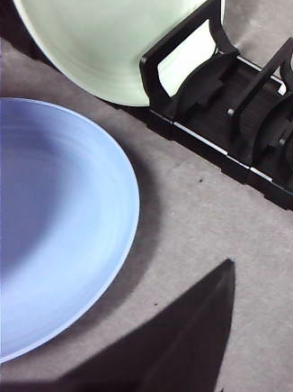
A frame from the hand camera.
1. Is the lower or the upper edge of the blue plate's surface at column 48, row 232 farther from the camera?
Upper.
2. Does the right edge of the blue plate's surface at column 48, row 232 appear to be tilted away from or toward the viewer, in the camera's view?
Toward.
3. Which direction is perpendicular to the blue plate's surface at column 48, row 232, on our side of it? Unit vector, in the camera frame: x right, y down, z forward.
[-0.14, -0.44, -0.89]
